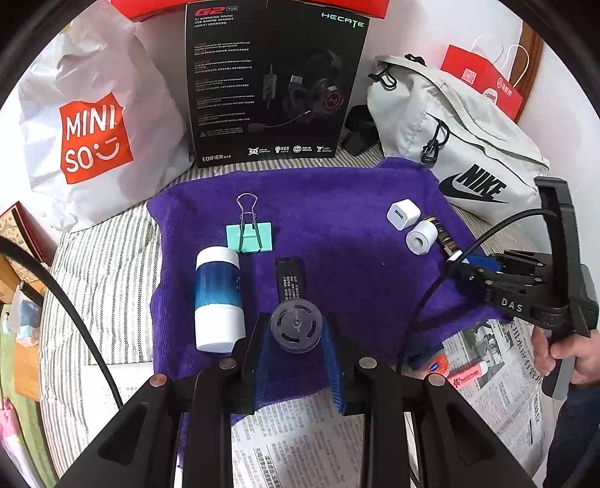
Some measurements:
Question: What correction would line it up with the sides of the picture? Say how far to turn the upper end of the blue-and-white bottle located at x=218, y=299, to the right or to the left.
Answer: Turn it right by 1°.

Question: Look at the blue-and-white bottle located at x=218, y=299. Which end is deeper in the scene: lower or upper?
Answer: Upper.

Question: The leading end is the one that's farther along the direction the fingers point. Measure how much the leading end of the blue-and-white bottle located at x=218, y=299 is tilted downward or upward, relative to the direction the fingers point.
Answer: Up by 43°.

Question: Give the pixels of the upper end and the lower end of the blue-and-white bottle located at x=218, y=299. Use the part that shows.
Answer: x=218, y=246 and x=221, y=353

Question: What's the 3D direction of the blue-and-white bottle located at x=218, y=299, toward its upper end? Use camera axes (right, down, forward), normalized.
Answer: [-0.18, -0.80, 0.57]

